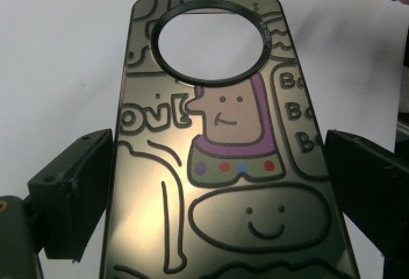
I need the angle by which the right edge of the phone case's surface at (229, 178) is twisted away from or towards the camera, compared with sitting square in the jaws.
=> 1° away
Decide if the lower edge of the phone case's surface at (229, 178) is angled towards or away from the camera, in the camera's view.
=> Towards
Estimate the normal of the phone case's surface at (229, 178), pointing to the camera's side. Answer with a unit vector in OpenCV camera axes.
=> (0.06, -0.44, -0.90)
